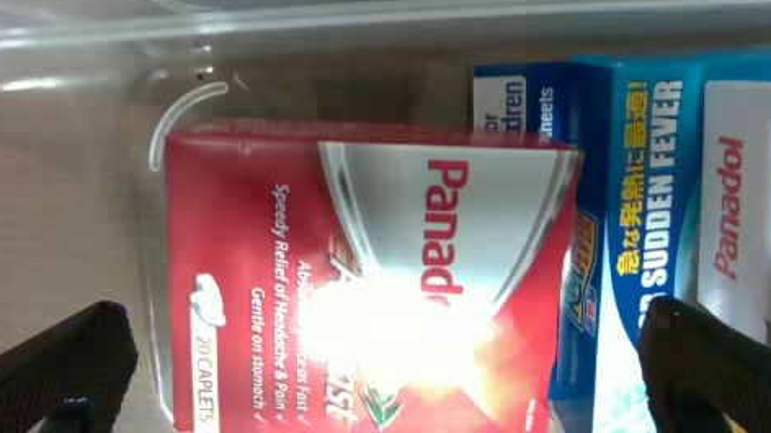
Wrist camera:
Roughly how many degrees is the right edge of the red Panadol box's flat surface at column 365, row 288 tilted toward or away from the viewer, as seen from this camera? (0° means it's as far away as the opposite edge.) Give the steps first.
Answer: Normal (right, down, forward): x=-0.01, y=0.26, z=-0.96
Result: Toward by 3°
